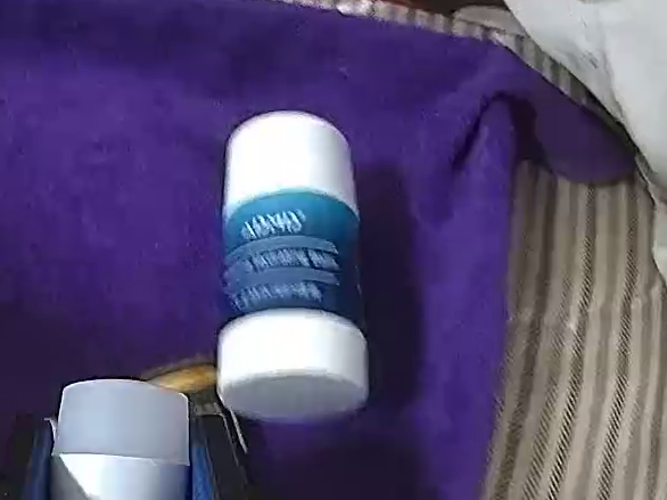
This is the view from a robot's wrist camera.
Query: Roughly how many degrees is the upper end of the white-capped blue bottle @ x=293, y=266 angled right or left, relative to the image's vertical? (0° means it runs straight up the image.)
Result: Left by 1°.
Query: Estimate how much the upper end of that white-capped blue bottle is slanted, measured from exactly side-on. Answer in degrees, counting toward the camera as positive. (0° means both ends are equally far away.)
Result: -31
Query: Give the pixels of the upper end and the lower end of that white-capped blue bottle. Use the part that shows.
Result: x=287, y=112 and x=294, y=421
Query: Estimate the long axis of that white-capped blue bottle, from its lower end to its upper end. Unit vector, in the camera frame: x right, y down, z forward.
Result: x=-0.05, y=-0.86, z=0.50
